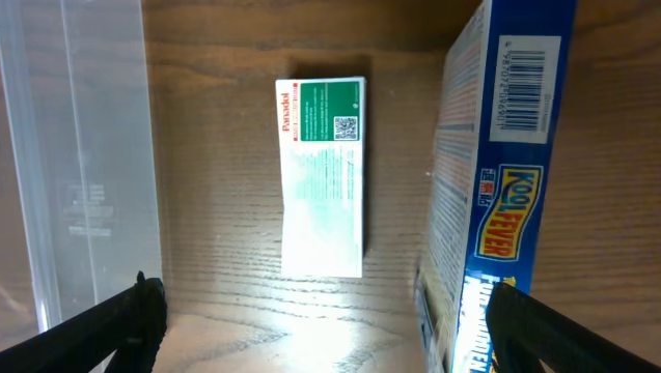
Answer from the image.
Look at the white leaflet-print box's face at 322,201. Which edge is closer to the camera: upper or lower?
upper
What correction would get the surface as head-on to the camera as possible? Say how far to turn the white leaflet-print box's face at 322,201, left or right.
turn it 7 deg right
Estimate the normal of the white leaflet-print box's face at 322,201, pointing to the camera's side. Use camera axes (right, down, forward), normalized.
x=-0.09, y=0.19, z=-0.98
